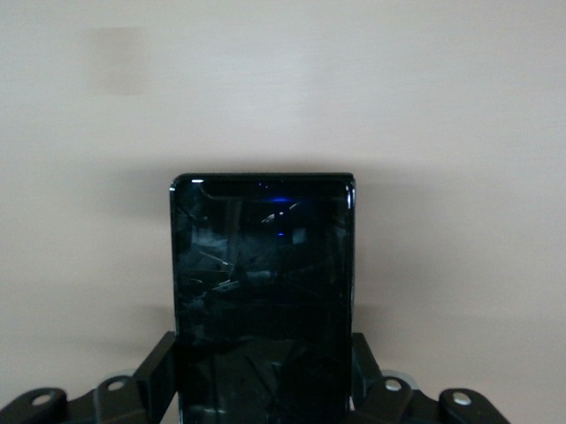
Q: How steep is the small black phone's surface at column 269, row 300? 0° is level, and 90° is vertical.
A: 7°
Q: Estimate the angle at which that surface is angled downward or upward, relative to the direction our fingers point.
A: 1° downward
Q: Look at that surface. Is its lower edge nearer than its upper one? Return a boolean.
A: False
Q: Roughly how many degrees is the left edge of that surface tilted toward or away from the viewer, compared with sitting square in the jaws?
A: 2° away from the viewer
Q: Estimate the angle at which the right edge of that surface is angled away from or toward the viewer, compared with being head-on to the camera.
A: 5° toward the viewer
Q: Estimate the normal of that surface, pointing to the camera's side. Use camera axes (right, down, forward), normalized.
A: [-0.04, 0.09, -0.99]
